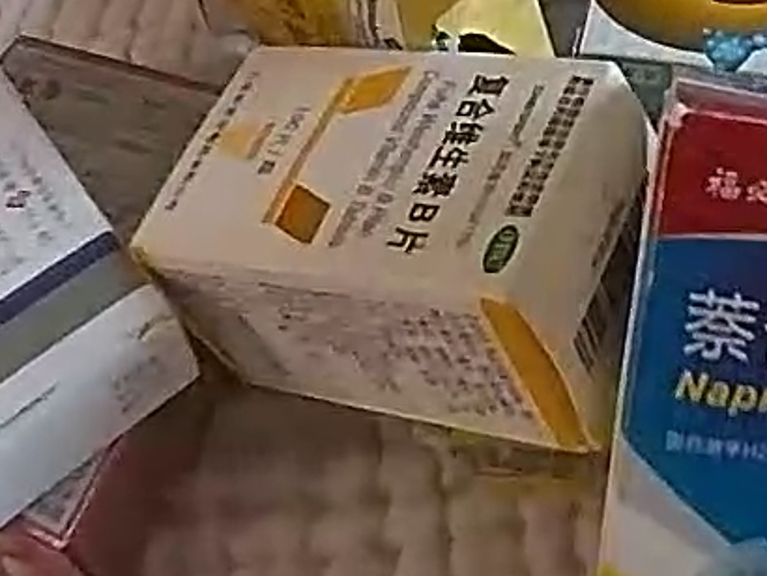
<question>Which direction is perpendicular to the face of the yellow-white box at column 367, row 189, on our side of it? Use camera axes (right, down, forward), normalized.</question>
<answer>(-0.39, -0.55, -0.74)</answer>
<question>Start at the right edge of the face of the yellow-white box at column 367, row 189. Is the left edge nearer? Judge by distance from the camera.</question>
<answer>Nope.</answer>
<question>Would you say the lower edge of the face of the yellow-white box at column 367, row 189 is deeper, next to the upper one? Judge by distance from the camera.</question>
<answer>Nope.</answer>
